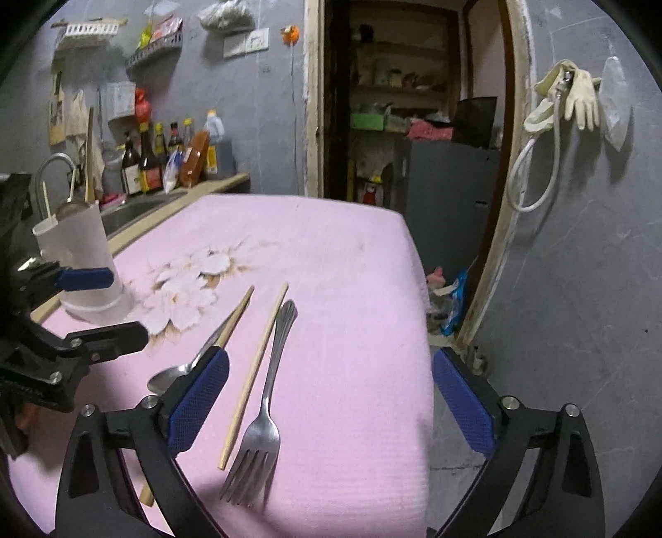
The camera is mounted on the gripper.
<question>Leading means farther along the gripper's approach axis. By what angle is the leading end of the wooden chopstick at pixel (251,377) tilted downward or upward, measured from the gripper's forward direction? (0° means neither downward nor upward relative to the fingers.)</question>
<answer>Up by 19 deg</answer>
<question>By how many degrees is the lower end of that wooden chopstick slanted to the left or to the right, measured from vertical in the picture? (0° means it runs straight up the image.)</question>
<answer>Left by 19 deg</answer>
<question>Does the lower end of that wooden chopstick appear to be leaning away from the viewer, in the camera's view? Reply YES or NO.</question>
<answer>NO</answer>
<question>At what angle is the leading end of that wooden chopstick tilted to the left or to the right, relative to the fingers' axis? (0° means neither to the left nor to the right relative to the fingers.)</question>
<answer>Right by 6 deg</answer>
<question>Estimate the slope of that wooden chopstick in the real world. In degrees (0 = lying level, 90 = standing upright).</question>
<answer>0 deg</answer>
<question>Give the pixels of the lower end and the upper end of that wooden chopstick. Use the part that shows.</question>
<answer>(221,469) and (286,283)</answer>
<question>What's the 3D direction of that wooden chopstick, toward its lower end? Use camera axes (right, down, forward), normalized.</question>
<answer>[-0.09, 0.53, -0.84]</answer>
